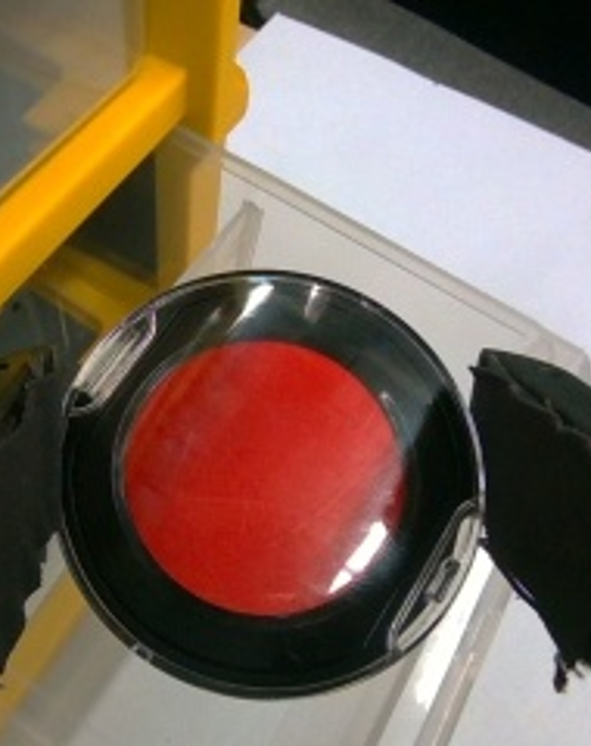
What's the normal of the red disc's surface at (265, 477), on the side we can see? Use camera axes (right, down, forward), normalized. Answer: (0.14, -0.32, -0.94)
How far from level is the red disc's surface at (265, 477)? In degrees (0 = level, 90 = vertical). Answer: 9°
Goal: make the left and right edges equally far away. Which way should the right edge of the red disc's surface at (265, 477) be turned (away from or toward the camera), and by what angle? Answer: turn it 6° toward the camera
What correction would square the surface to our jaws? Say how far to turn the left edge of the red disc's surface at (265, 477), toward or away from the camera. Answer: turn it 1° away from the camera
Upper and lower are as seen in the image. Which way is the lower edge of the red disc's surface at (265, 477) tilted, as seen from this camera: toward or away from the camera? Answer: toward the camera
